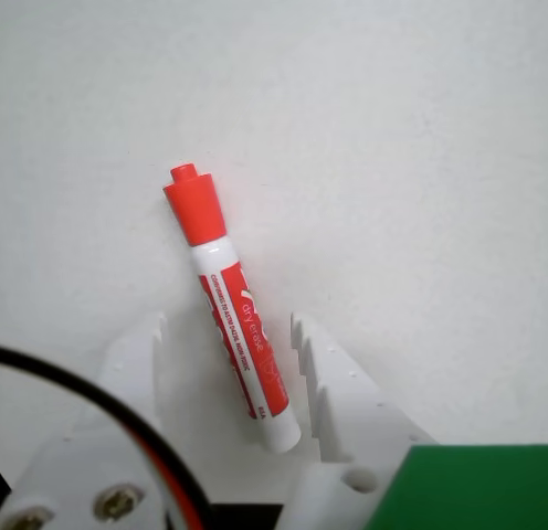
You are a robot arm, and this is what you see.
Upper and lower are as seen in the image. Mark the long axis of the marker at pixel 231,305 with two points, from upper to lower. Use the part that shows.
180,166 and 285,451
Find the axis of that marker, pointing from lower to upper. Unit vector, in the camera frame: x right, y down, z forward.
x=-0.32, y=-0.93, z=-0.18
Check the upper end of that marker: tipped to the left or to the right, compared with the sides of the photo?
left
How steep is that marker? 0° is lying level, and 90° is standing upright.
1°
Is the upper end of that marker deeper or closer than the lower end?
closer
